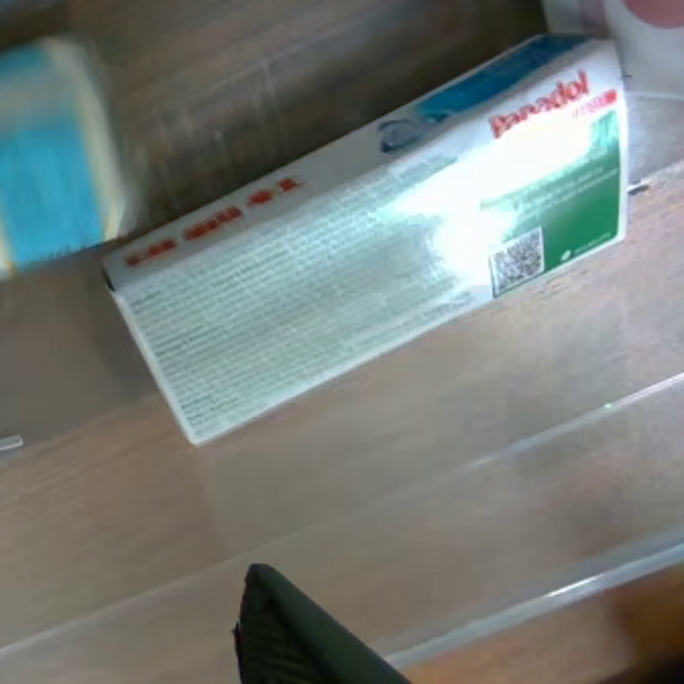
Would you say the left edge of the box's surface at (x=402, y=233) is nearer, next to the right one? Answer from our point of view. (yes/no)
yes
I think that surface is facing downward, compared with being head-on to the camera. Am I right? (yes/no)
yes
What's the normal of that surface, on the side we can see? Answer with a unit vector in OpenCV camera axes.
x=0.38, y=0.43, z=-0.82
